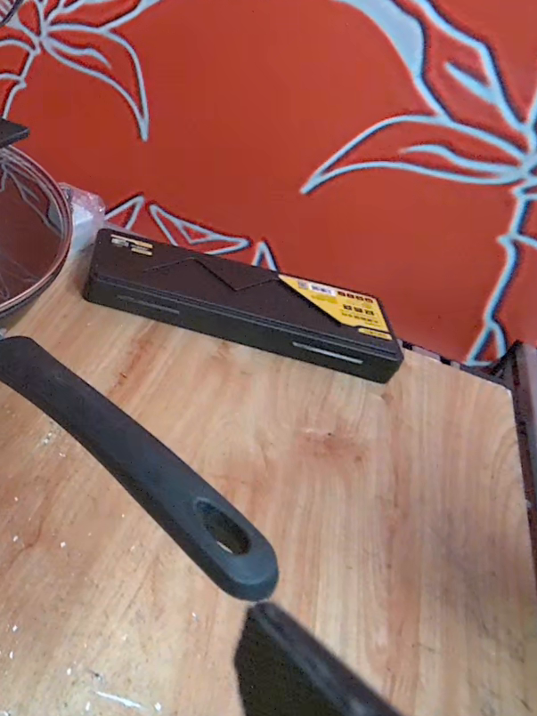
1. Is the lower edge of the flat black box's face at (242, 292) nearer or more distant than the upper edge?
Nearer.
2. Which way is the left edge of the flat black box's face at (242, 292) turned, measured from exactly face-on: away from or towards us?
Towards us.
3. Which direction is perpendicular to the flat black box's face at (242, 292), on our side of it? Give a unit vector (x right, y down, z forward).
[0.37, -0.74, -0.57]
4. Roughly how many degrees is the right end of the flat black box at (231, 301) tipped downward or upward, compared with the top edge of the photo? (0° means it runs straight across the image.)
Downward by 16 deg.
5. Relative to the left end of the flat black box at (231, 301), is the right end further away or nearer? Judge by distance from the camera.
Further away.
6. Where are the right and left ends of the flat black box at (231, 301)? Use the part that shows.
(405, 351) and (88, 260)
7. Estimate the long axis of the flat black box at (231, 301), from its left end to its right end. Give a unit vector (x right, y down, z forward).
[0.93, 0.28, 0.25]
